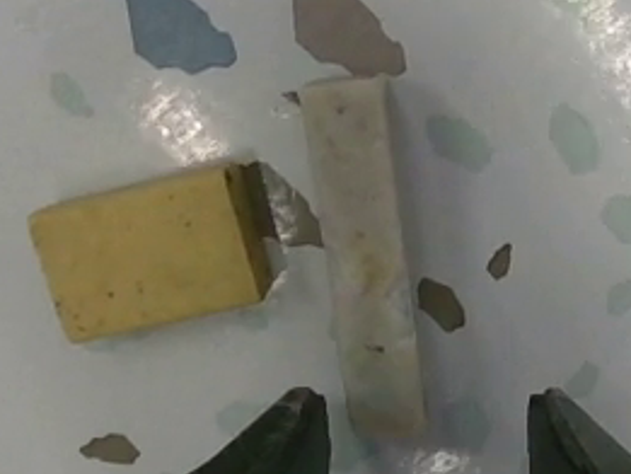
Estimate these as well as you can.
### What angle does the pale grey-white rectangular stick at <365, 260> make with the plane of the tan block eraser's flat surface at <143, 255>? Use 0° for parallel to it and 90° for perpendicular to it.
2°.

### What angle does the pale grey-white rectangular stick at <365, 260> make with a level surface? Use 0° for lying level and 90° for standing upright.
0°.

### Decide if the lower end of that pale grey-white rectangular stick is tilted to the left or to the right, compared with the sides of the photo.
Right.

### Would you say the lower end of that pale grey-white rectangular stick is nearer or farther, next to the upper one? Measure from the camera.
Farther.

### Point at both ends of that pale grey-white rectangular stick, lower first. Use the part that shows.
<393, 437> and <337, 79>

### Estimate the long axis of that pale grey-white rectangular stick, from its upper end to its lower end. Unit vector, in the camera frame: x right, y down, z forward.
[0.16, 0.97, 0.20]

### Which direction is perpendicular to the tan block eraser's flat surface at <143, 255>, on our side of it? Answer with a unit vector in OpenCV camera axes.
[-0.14, 0.19, -0.97]

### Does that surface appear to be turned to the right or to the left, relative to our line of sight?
Left.

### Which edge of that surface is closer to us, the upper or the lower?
Upper.

